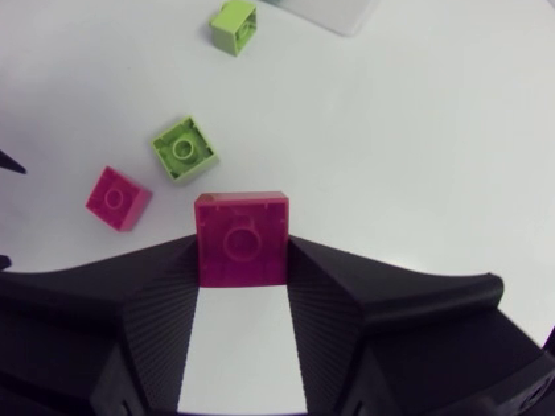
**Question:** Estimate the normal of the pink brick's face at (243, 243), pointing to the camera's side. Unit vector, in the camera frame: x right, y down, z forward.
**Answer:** [0.12, 0.20, -0.97]

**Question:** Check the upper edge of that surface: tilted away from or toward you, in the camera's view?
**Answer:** Toward me.

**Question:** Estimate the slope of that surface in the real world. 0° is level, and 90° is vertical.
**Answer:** 15°.

